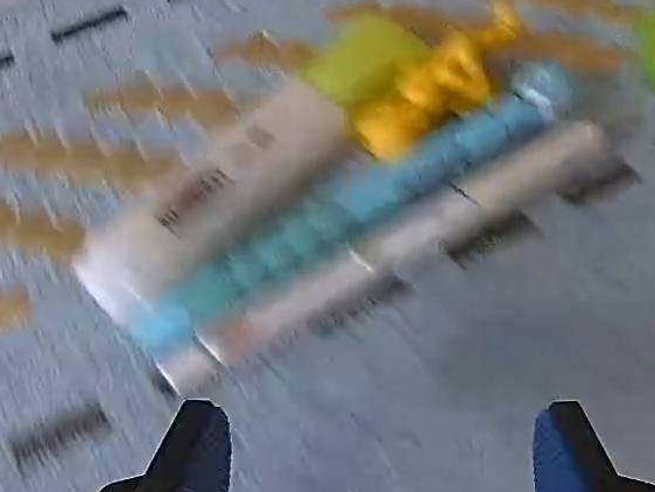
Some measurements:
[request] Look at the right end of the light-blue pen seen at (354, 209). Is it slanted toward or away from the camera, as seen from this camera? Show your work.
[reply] Ends: right (572, 82); left (136, 338)
Axis, left to right (right, down, forward): (0.83, -0.50, 0.25)
Result: Away from the camera
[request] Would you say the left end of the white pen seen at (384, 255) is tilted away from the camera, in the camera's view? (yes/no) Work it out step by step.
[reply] Ends: left (167, 382); right (601, 126)
Axis, right to left (right, down, forward): (-0.84, 0.48, -0.26)
Result: No
